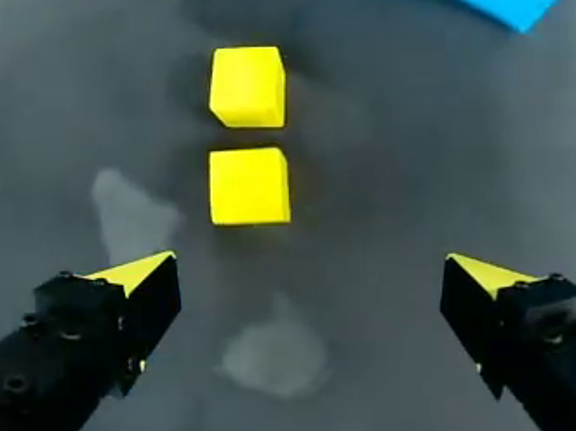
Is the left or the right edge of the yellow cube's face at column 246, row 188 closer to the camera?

right

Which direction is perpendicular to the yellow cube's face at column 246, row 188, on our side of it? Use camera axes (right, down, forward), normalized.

[-0.08, -0.03, -1.00]

